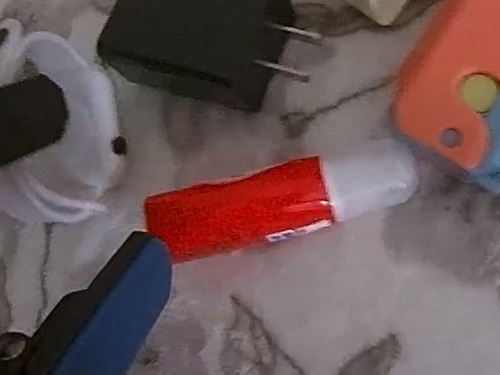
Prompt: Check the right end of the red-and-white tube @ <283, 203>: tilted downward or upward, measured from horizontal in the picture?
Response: Upward

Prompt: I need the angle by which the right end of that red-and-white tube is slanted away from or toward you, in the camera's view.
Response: Toward me by 6 degrees

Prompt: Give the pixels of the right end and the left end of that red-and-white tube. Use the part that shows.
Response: <417, 165> and <148, 236>

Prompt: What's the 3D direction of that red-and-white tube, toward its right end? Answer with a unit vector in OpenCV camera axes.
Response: [0.95, -0.25, -0.15]

